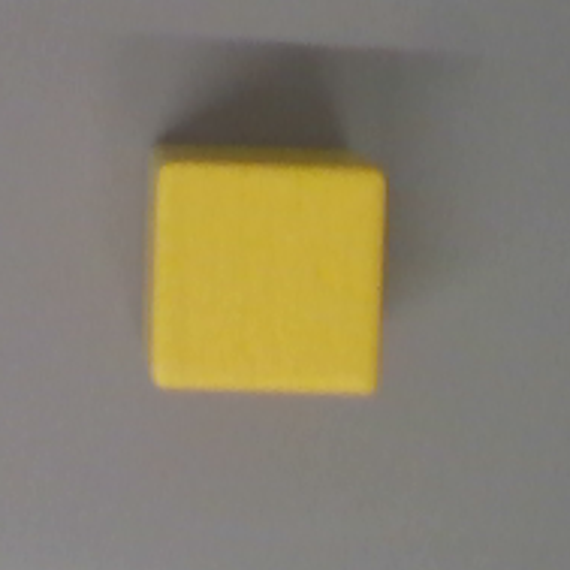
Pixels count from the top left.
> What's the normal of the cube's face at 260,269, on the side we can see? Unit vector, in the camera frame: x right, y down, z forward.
(0.12, 0.13, -0.98)
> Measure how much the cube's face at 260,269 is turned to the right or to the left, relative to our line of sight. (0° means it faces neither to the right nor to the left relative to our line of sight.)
right by 6°
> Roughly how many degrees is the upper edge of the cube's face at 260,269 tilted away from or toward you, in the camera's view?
toward by 7°
